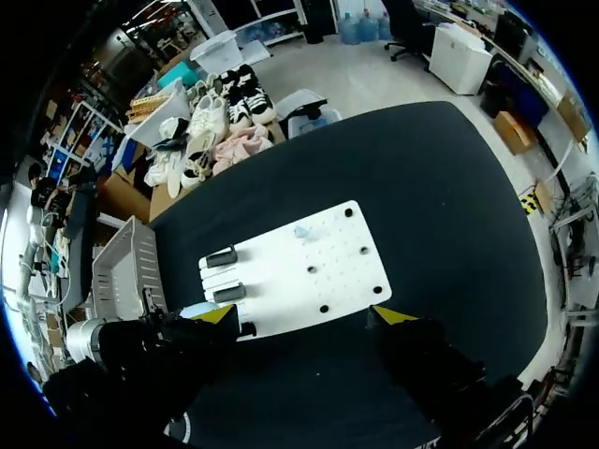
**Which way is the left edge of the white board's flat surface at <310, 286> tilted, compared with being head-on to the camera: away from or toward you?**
away

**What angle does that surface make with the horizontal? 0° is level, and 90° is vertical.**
0 degrees

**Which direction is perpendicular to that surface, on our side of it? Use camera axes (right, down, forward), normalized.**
[-0.22, -0.28, -0.94]

